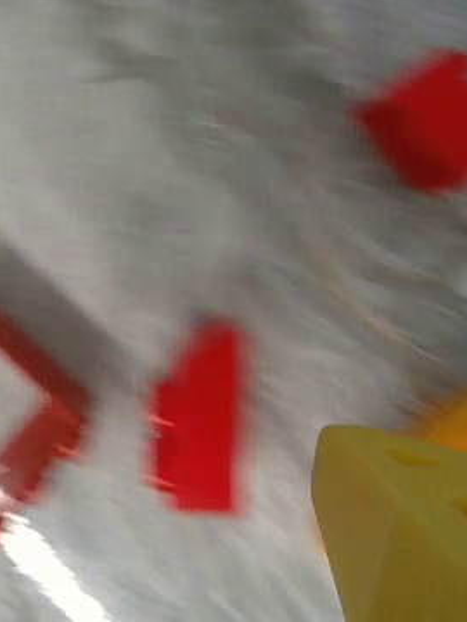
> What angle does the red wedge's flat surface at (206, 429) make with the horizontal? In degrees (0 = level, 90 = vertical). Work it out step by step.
Normal (right, down, forward): [0.09, 0.13, -0.99]
Up: [0.12, 0.13, -0.99]
Result: 1 degree.
